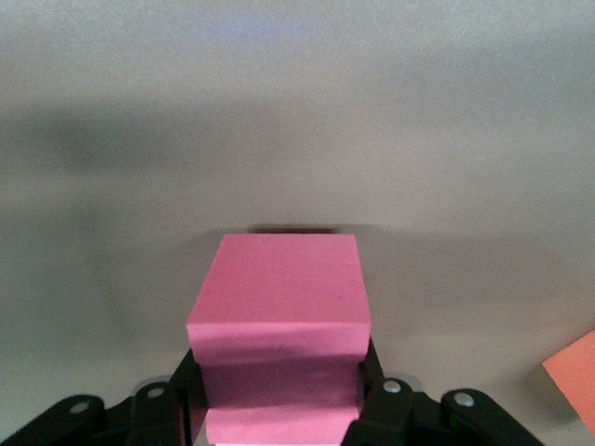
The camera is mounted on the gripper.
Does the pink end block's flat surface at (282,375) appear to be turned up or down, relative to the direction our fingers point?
Down
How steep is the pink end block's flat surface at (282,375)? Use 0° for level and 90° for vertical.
2 deg
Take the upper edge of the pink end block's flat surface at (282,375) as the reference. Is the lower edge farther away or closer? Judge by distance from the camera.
Farther away
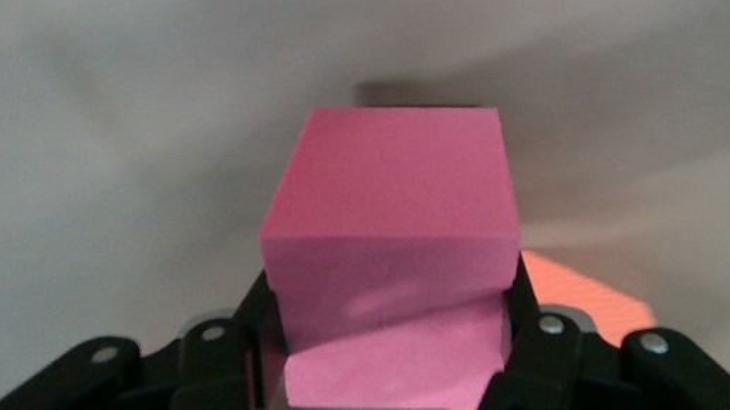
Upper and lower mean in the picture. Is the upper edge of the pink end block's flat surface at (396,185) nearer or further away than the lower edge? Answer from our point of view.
Further away
